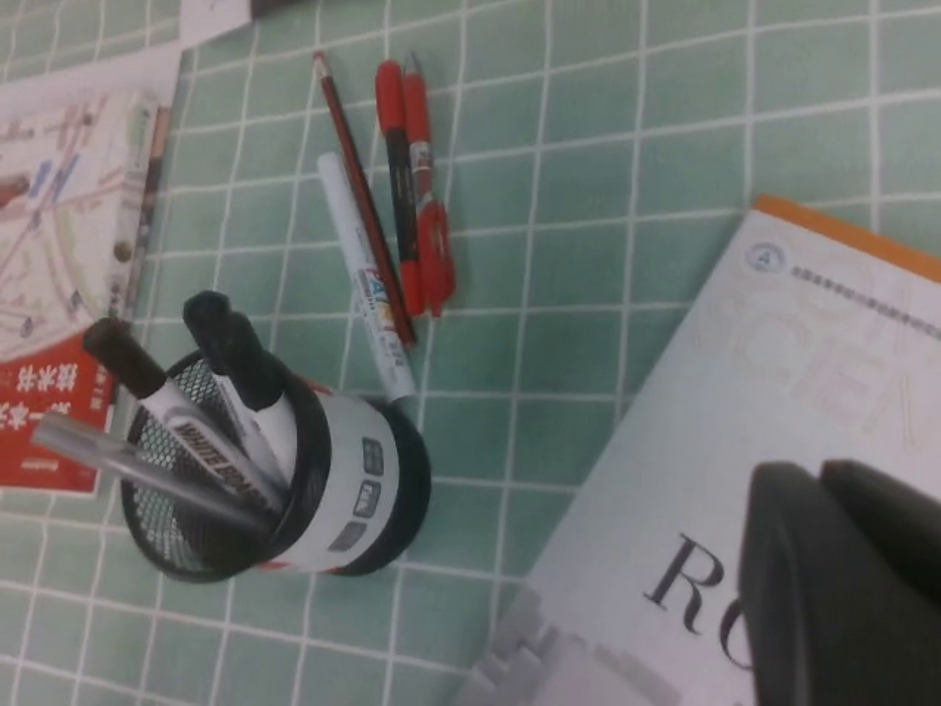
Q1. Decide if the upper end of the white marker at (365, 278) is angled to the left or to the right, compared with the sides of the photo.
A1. Left

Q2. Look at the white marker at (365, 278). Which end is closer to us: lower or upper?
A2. Lower

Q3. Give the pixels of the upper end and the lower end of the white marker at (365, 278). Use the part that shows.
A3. (325, 153) and (402, 398)

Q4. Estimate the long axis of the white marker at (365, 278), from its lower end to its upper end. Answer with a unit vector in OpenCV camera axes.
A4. (-0.31, -0.85, 0.43)

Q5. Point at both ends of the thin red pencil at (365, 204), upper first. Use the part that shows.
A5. (317, 51) and (410, 345)

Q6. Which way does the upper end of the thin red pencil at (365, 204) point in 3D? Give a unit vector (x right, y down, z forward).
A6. (-0.30, -0.86, 0.42)

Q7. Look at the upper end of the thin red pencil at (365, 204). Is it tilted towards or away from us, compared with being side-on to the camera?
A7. Away

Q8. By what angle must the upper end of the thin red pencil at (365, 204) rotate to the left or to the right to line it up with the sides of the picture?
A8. Turn it 18° right

